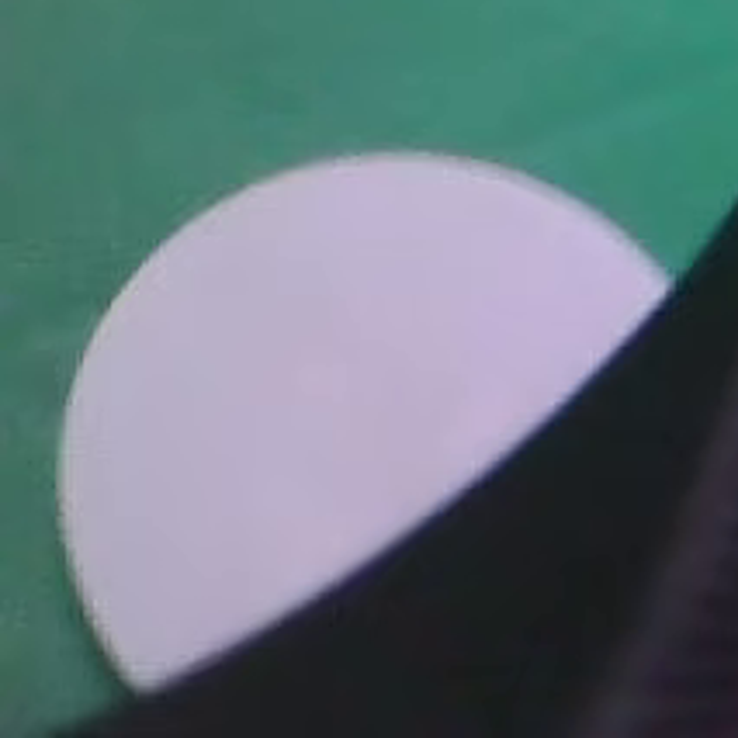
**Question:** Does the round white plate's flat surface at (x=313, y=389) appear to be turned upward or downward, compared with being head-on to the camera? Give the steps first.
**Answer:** Normal (right, down, forward): x=-0.42, y=0.28, z=-0.86
Result: down

